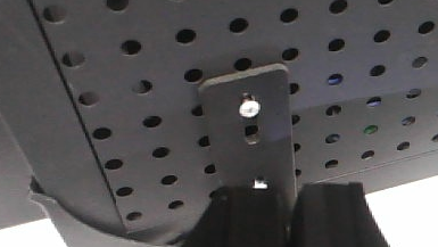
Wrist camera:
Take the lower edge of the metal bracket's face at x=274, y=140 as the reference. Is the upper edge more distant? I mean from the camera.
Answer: No
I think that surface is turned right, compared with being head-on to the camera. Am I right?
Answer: Yes
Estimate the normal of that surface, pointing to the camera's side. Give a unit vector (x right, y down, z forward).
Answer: x=0.18, y=0.71, z=-0.68
